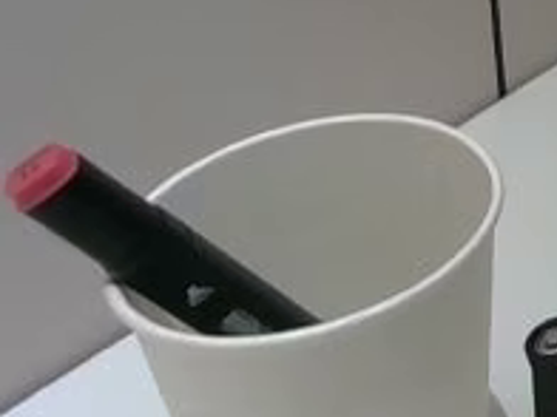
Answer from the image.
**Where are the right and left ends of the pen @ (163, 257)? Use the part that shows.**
(300, 340) and (15, 168)

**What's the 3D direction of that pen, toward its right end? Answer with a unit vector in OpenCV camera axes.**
x=0.70, y=0.55, z=0.45

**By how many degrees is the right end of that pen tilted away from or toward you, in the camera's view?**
25 degrees away from me

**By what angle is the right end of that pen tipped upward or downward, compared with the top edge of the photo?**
31 degrees downward

